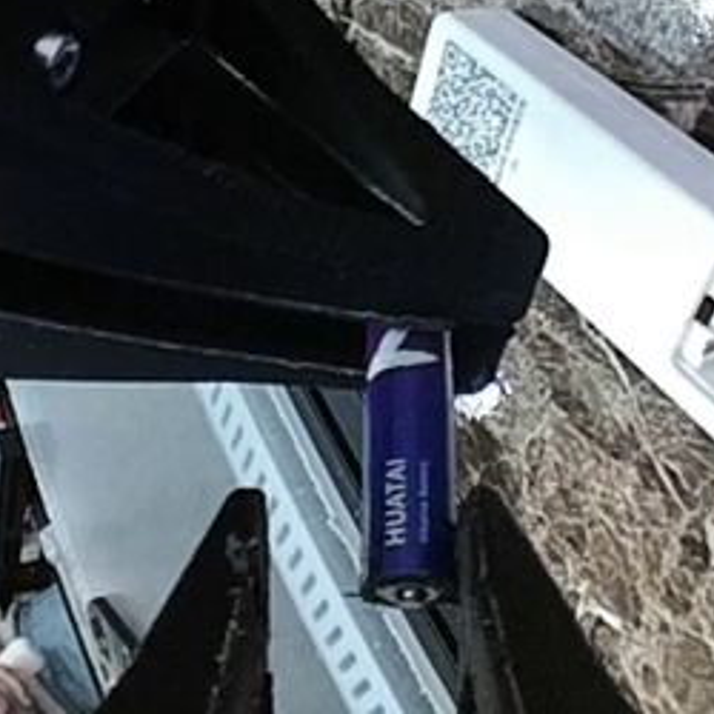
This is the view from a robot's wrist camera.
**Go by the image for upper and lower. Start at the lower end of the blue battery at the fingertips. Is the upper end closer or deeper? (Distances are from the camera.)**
Deeper

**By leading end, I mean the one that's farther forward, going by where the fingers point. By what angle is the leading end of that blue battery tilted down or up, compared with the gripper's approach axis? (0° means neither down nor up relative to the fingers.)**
Up by 10 degrees

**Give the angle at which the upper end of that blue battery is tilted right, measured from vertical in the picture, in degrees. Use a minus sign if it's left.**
0

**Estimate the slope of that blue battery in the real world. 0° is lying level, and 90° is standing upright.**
29 degrees

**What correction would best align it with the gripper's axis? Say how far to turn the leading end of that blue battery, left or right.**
Turn it left by 2 degrees

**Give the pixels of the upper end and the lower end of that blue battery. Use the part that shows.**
409,327 and 409,606

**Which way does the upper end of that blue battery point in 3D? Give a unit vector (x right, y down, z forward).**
(0.03, -0.81, 0.59)

